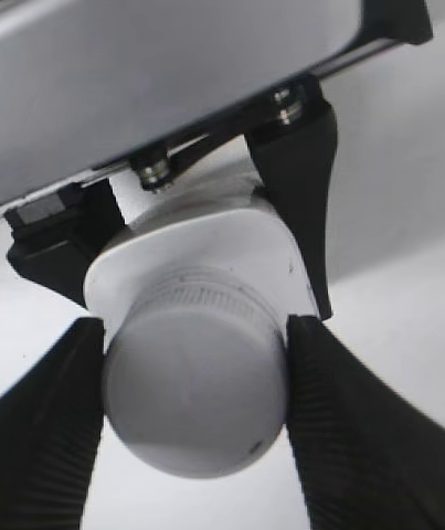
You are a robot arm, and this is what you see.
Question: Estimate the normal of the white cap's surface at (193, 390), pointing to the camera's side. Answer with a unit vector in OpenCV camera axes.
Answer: [-0.07, 0.23, -0.97]

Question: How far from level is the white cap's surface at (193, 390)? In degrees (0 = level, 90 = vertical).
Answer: 2 deg

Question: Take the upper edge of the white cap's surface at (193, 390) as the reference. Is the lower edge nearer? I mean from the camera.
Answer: No

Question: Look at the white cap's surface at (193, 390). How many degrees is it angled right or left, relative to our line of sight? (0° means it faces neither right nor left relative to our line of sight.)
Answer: 8 deg left

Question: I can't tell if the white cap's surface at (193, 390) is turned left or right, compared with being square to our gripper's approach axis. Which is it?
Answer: Left

